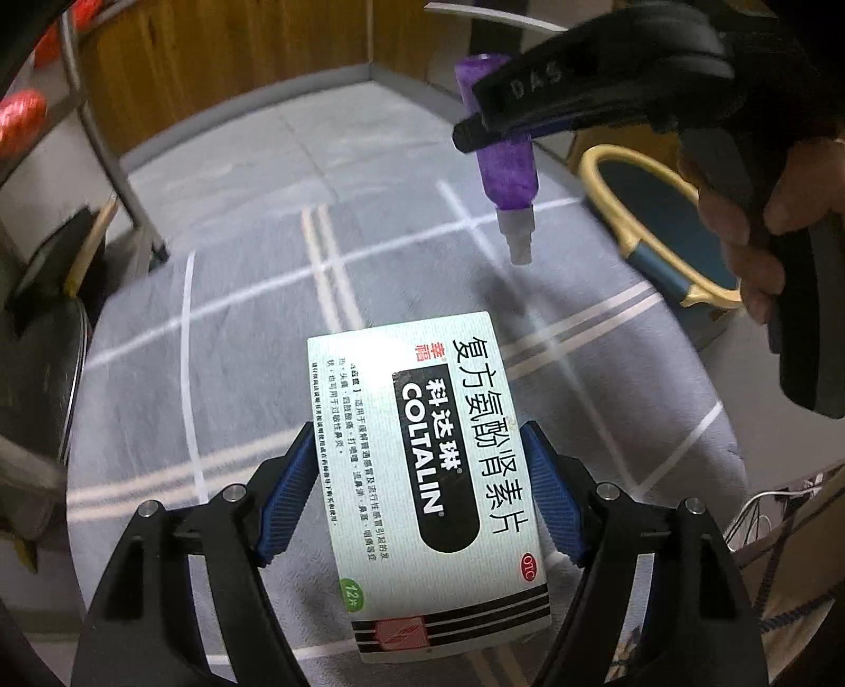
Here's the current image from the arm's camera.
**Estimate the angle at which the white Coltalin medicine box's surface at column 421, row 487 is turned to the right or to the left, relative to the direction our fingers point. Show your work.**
Normal (right, down, forward): x=0.04, y=-0.40, z=-0.92
Fingers: x=-0.02, y=-0.26, z=0.97
Result: 1° right

